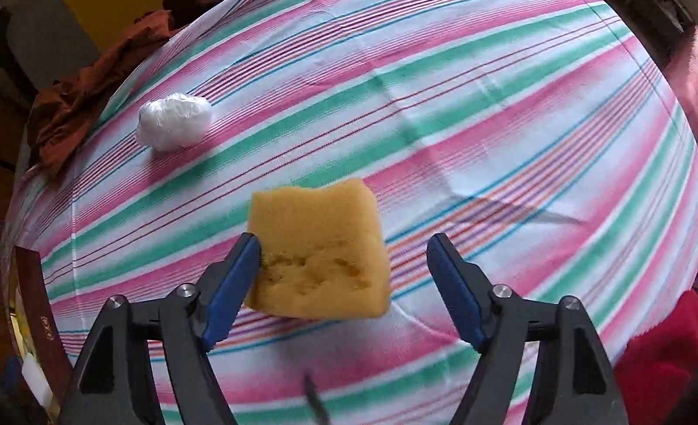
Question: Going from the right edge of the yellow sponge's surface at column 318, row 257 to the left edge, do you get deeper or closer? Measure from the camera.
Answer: Deeper

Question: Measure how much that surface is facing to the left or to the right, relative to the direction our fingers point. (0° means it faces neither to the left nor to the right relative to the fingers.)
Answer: 17 degrees left

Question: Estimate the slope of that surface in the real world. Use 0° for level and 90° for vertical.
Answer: 5 degrees

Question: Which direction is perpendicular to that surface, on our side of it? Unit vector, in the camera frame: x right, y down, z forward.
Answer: [-0.22, -0.18, -0.96]

